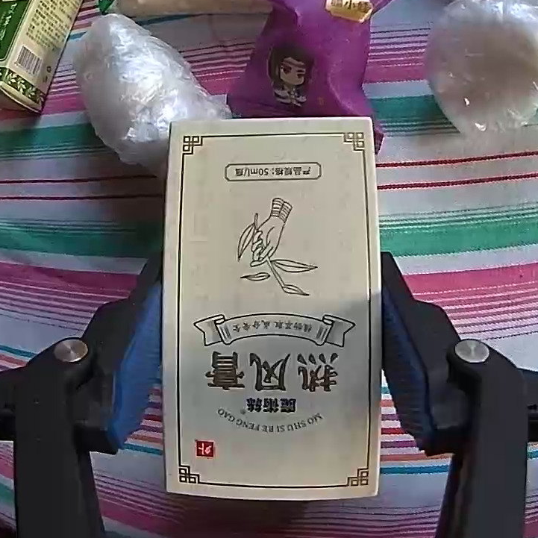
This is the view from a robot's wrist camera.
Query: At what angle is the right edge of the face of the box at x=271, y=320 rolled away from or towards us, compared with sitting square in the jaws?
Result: 5 deg towards us
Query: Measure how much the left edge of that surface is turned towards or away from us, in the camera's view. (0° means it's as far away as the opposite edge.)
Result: 4 deg away from us
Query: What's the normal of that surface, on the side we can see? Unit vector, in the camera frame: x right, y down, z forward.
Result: [-0.08, -0.09, -0.99]
